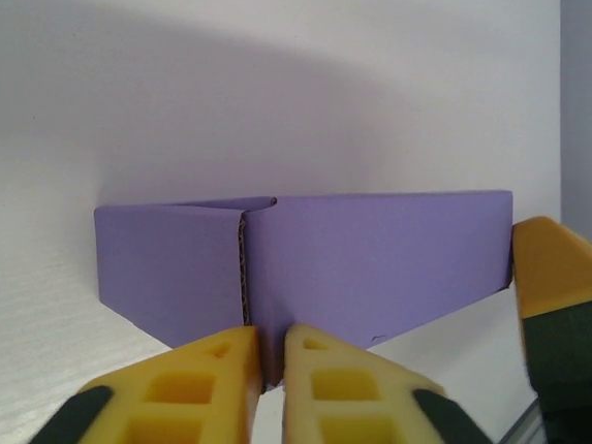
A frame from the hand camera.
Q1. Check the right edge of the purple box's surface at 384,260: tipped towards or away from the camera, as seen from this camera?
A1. away from the camera

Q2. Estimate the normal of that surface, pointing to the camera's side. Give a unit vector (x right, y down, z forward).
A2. [0.72, 0.02, -0.69]

